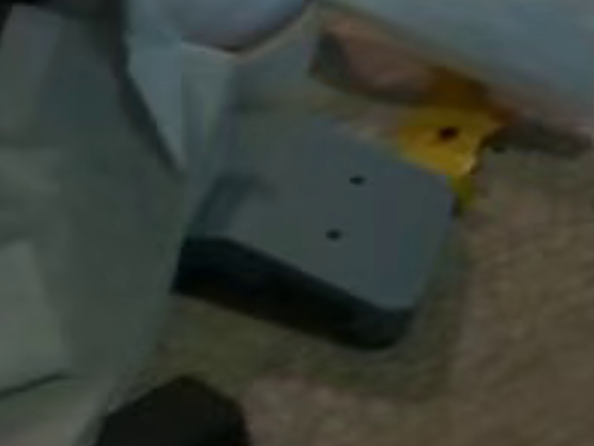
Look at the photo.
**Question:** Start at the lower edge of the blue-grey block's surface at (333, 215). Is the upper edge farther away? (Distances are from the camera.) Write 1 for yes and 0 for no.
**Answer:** 1

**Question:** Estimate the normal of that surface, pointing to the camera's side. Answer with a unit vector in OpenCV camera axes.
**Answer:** [0.13, -0.59, -0.80]

